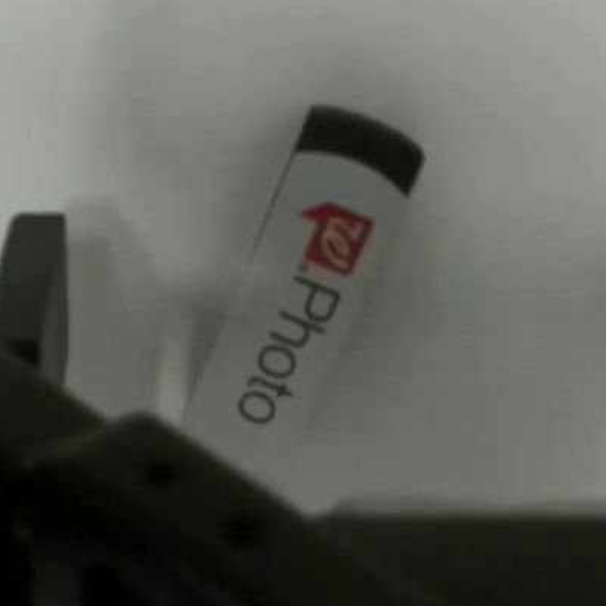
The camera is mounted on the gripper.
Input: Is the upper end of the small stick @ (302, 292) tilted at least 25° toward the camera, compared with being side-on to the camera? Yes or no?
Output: no
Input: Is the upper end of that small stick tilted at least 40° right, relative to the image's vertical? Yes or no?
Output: no
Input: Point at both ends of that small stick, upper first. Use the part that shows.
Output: (381, 123) and (223, 462)
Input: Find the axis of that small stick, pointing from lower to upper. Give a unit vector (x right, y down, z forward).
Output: [0.41, -0.87, -0.29]
